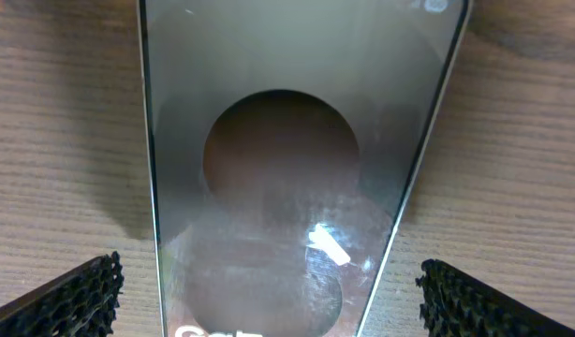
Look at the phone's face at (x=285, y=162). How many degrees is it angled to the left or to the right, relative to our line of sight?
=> 2° to the right
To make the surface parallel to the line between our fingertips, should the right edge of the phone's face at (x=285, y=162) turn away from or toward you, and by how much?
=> 0°
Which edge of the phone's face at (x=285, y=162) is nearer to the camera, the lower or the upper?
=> The upper edge
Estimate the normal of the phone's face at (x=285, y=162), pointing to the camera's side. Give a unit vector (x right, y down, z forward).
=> [0.03, 0.42, -0.91]
